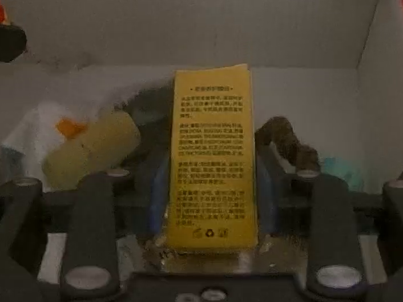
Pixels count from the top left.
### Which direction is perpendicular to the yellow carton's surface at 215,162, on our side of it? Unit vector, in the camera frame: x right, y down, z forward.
x=-0.10, y=-0.38, z=-0.92

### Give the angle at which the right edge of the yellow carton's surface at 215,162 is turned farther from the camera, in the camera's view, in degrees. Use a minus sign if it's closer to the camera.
-4

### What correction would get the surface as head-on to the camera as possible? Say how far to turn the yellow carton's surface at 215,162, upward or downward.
turn it down by 21 degrees

